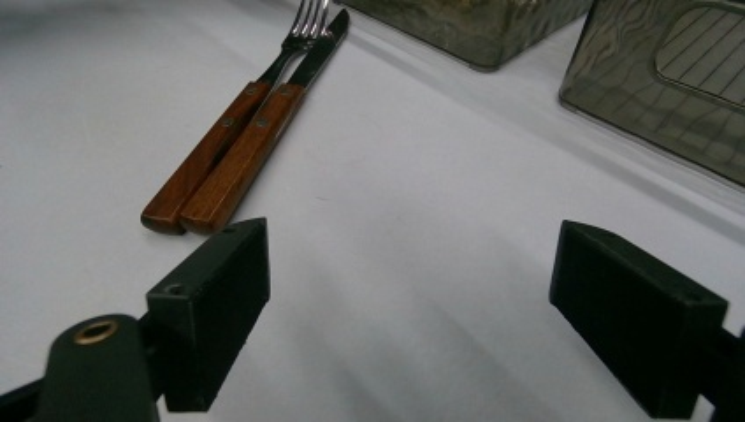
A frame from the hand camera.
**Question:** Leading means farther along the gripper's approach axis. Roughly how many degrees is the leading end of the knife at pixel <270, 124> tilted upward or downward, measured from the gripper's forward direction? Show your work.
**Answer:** Ends: upper <349, 13>; lower <192, 232>
Axis, lower to upper (right, down, forward): (0.24, -0.72, 0.65)
Fingers: (-0.01, -0.29, 0.96)
Result: 31 degrees upward

